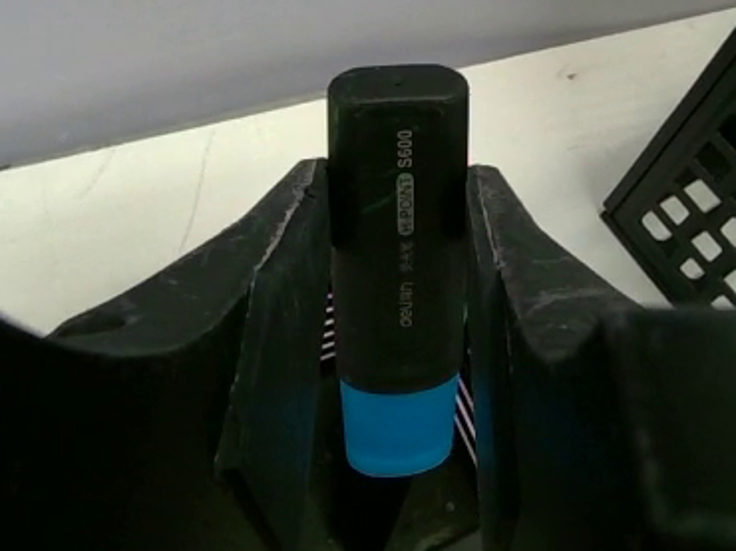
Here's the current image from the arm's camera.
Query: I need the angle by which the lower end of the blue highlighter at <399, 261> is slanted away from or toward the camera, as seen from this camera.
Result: 35° away
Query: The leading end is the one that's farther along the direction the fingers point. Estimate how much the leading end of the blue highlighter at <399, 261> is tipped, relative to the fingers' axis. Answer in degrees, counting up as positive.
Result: 60
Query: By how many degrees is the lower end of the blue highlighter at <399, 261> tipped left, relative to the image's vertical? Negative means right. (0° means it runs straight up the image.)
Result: -1
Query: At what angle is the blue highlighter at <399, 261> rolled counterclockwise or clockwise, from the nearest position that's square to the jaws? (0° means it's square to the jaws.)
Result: 0°
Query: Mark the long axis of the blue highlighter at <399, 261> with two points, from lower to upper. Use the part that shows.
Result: <403, 476> and <395, 66>
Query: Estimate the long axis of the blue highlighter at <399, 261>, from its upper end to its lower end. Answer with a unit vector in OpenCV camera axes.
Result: [0.04, 0.83, 0.55]
